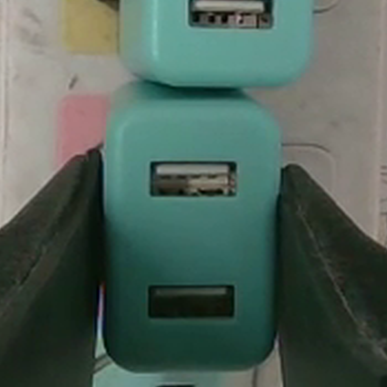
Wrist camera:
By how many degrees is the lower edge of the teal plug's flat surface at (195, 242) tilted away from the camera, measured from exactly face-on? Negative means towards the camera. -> 12
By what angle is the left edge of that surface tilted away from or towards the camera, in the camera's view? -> towards the camera by 7 degrees
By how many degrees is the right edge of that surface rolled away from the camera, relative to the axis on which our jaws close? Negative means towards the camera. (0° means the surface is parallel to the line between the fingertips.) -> 7
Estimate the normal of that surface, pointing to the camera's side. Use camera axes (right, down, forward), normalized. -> [0.12, 0.15, -0.98]
